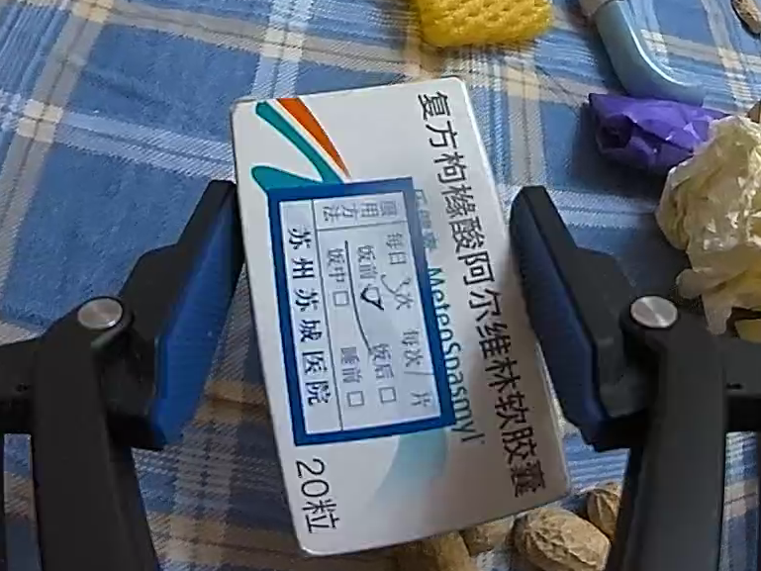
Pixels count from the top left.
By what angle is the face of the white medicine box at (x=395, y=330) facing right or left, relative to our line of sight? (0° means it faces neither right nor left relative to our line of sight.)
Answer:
7 degrees right
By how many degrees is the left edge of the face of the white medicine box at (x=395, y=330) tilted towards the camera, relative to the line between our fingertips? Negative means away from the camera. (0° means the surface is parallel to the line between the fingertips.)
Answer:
5
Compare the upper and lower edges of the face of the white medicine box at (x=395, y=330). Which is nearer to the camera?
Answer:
the lower edge
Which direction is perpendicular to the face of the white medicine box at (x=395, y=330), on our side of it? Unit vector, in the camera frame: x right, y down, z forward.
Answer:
(0.10, -0.22, -0.97)
